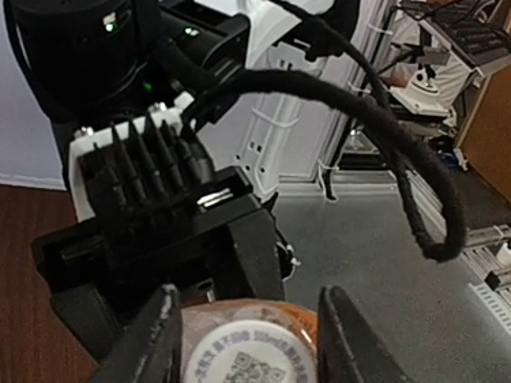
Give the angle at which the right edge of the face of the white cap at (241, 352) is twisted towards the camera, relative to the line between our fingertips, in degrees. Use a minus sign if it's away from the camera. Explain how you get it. Normal (right, down, forward): x=0.24, y=-0.44, z=-0.87
Line between the fingertips: x=1.00, y=0.00, z=0.01
Result: -13
